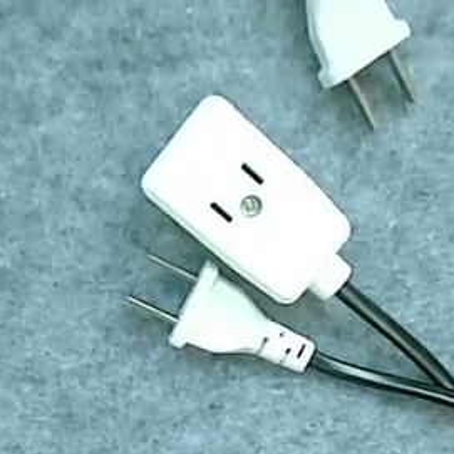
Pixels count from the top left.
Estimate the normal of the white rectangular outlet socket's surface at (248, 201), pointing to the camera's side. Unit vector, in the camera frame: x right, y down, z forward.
x=0.12, y=0.03, z=-0.99

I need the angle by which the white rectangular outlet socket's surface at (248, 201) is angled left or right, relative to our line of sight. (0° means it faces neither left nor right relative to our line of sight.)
9 degrees right

